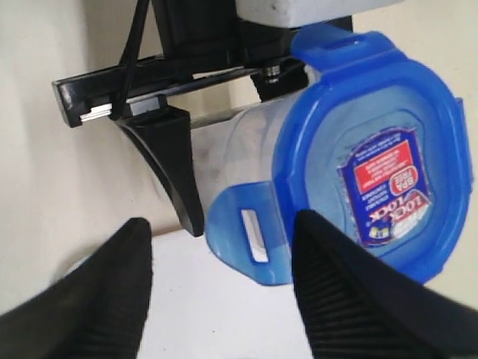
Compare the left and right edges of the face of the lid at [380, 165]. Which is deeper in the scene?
The right edge
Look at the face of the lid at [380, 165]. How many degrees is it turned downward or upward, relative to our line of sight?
0 degrees
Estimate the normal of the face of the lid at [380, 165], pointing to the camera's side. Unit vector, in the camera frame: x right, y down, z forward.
x=0.53, y=0.03, z=-0.85
